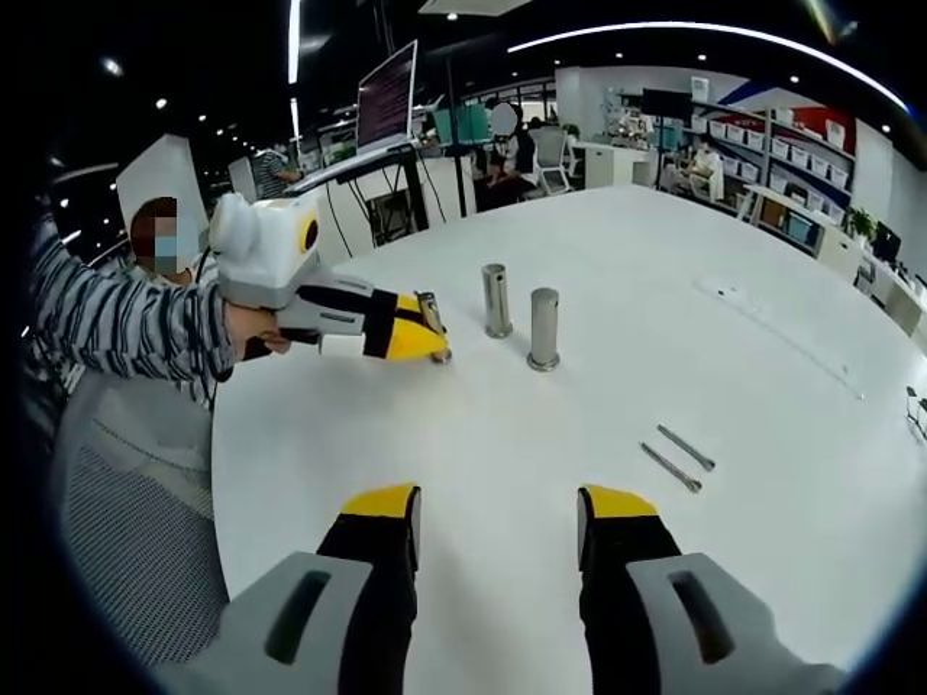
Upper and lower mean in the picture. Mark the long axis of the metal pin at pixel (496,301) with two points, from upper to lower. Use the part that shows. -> (492,264) and (499,338)
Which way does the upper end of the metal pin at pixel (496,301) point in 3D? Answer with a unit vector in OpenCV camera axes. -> [-0.14, -0.77, -0.62]
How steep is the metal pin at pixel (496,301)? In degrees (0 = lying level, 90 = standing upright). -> 89 degrees
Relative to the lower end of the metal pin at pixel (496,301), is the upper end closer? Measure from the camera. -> yes
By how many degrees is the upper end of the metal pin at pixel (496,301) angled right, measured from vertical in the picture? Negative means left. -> -5
